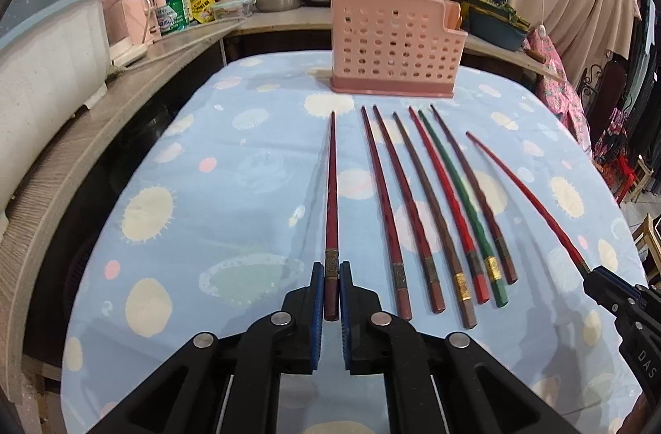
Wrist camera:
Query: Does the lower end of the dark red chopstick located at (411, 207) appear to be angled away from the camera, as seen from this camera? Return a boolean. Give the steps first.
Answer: Ends: lower (440, 312); upper (373, 105)
Axis, upper to lower (right, down, forward): [0.07, 0.81, -0.58]
Result: False
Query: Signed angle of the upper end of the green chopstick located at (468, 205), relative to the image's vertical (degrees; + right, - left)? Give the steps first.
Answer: Ends: upper (418, 110); lower (503, 306)
Result: -24
